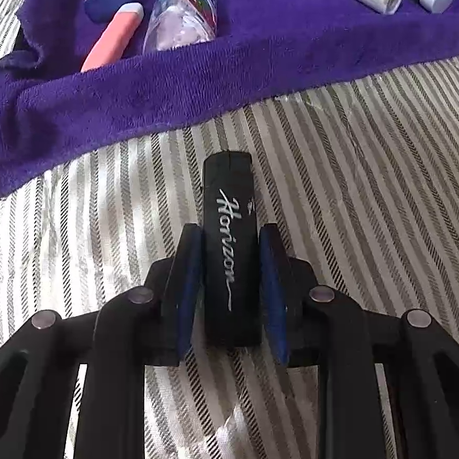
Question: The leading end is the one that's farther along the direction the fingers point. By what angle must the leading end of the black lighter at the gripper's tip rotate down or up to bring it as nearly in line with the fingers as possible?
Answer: turn it 47 degrees down

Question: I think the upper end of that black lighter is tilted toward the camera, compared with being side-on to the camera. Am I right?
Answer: no

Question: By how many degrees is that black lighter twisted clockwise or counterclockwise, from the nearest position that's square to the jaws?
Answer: 4 degrees counterclockwise

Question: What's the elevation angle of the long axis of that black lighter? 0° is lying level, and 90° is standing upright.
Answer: 4 degrees

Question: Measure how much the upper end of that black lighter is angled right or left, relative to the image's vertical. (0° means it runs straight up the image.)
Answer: 3 degrees left

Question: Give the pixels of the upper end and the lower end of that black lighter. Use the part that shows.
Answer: <226, 150> and <236, 349>

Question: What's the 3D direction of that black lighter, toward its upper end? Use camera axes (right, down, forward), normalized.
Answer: x=-0.05, y=-0.97, z=0.23

